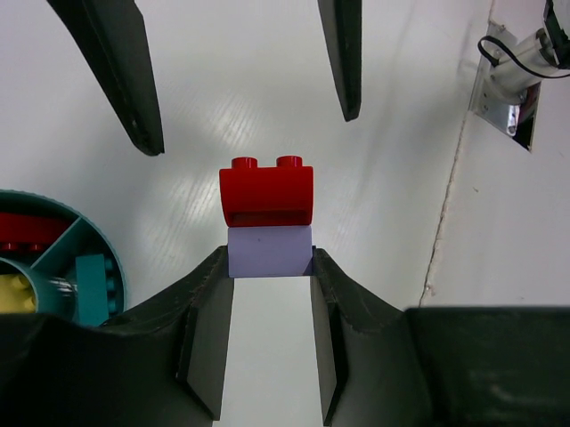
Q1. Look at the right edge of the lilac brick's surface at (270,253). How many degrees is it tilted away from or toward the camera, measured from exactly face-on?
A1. 2° toward

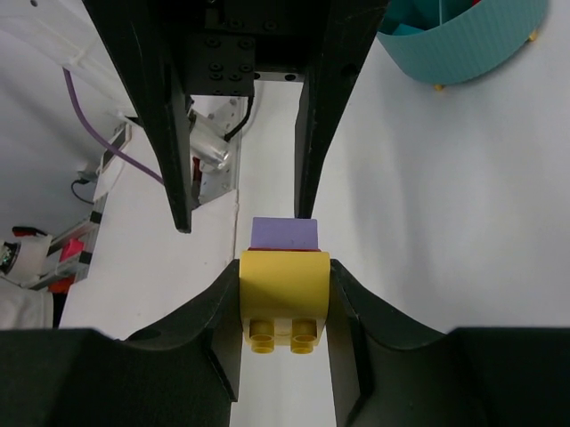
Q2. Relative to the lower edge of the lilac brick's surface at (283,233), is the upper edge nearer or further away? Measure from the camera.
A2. further away

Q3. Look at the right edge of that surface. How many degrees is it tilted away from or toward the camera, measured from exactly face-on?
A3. 4° away

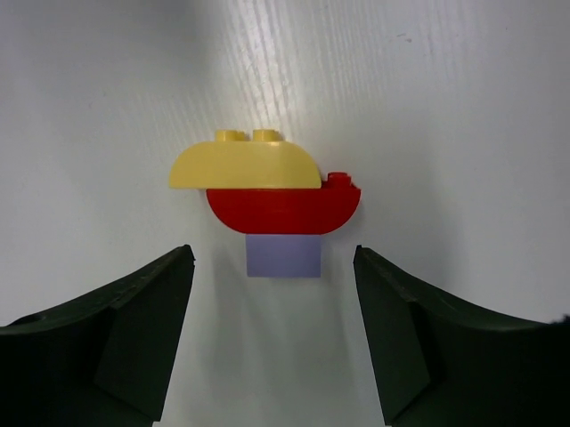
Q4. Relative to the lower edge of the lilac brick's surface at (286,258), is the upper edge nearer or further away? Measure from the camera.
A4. nearer

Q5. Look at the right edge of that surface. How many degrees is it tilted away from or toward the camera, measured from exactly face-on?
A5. 4° toward

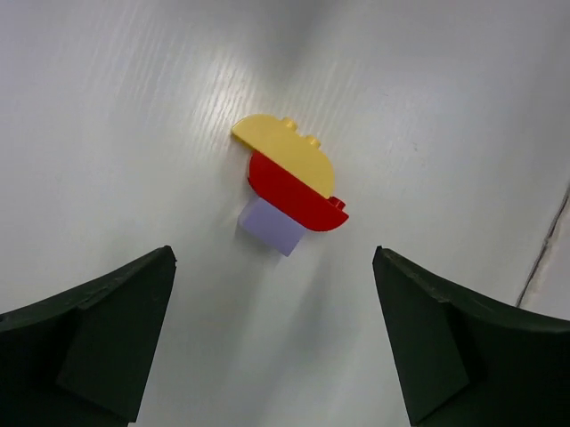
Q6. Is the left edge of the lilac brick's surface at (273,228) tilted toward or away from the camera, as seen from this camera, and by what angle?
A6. 9° toward

